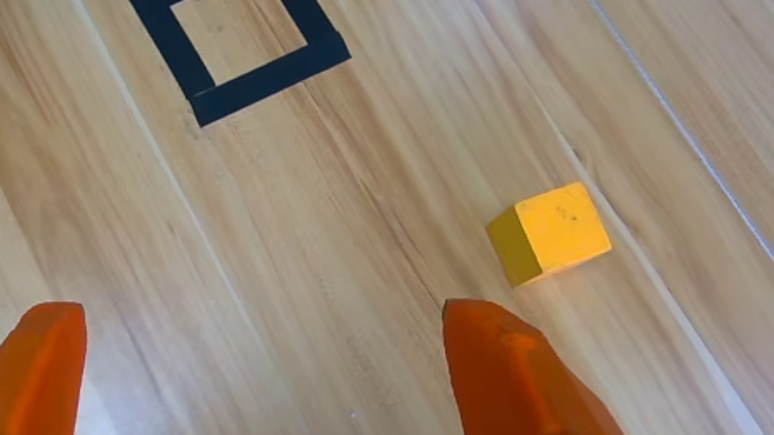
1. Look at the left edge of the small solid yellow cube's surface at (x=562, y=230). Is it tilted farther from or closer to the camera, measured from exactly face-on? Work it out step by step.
Normal (right, down, forward): (0.22, -0.29, -0.93)
Result: Closer.
